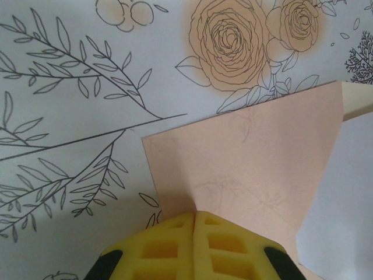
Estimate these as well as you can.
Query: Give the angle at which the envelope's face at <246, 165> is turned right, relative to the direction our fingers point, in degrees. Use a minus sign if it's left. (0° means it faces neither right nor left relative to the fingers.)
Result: 26
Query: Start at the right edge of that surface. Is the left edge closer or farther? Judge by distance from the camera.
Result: Closer.
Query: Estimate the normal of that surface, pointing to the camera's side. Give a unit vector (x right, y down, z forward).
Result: [0.39, 0.07, -0.92]
